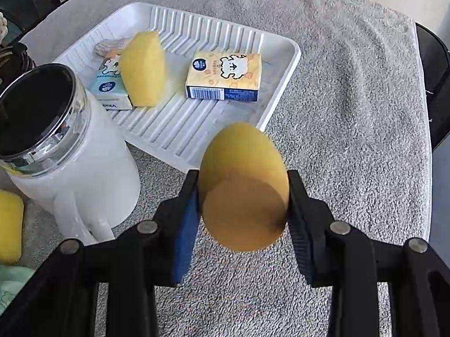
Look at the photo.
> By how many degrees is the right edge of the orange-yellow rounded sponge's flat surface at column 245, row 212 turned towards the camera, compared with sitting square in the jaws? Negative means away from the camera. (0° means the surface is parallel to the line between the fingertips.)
4
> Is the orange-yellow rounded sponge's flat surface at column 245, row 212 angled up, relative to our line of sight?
No
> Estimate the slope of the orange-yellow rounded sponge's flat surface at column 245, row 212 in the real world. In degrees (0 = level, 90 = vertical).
53 degrees
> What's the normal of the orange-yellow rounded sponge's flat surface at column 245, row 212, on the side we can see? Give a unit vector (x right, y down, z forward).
(-0.12, 0.44, -0.89)
